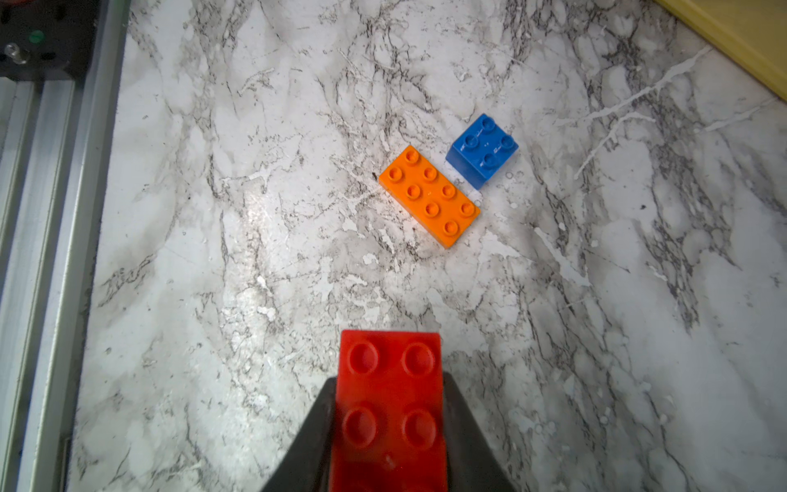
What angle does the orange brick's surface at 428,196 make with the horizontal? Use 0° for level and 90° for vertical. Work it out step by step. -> Normal (right, down, forward): x=0.03, y=-0.15, z=-0.99
Up: x=0.06, y=-0.16, z=-0.99
Result: 1°
